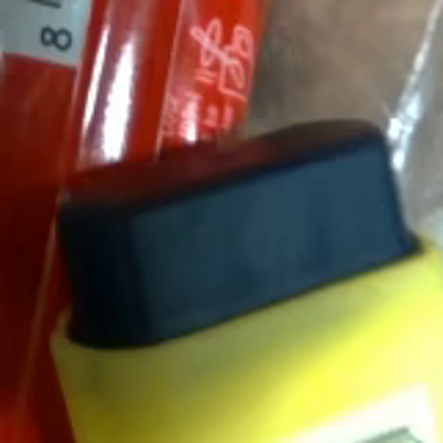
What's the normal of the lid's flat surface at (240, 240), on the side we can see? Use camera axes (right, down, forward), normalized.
[0.29, 0.03, -0.96]
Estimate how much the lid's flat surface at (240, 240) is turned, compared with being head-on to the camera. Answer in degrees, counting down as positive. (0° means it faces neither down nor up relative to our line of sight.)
3
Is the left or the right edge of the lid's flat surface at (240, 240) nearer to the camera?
left
